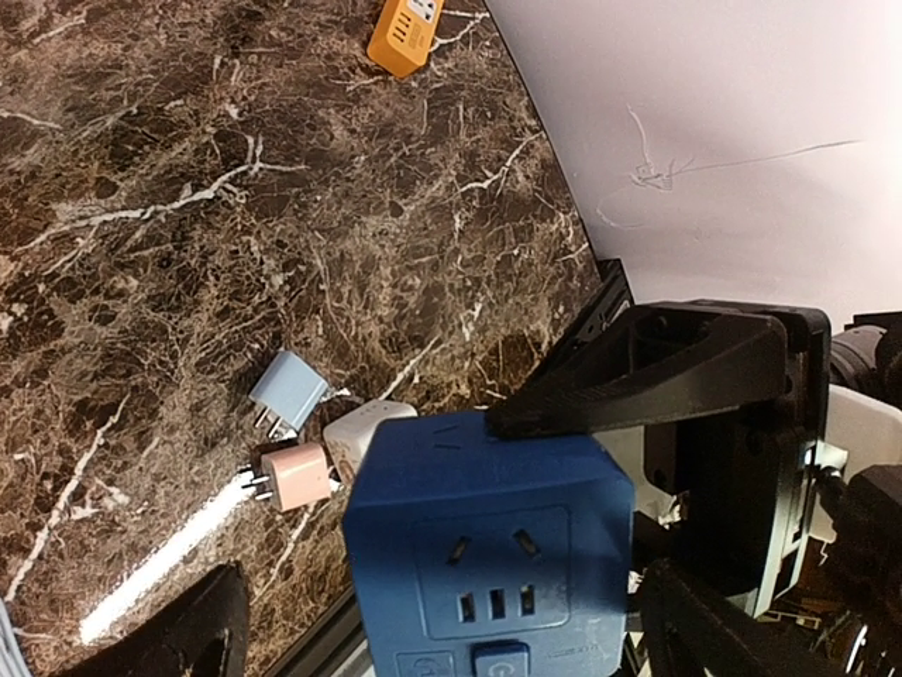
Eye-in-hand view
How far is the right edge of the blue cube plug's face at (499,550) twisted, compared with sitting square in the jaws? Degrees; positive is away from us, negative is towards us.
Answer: 2
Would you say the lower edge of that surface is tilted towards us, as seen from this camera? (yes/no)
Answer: no
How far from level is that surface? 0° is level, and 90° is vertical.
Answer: 42 degrees
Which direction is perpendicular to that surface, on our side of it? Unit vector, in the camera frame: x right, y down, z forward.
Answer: x=0.05, y=0.09, z=-1.00
